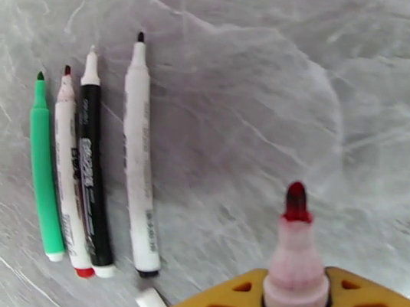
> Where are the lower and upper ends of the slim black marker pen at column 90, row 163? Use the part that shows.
column 106, row 277 and column 94, row 47
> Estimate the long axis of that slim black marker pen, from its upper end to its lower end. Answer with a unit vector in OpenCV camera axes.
x=0.06, y=1.00, z=-0.03
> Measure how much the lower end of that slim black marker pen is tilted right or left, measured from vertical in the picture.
right by 3 deg
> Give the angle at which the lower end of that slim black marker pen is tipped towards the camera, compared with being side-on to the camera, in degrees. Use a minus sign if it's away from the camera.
1
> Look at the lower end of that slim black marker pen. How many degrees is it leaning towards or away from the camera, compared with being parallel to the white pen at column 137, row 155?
away by 1 deg
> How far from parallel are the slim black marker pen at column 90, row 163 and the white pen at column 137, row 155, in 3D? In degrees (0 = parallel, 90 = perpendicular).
1 deg
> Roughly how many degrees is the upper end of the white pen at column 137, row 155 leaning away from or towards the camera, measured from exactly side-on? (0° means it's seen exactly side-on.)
away by 3 deg
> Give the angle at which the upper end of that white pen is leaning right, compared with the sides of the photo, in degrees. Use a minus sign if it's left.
-2
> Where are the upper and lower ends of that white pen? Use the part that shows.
column 140, row 32 and column 150, row 277
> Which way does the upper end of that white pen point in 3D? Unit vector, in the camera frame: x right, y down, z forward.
x=-0.05, y=-1.00, z=0.05
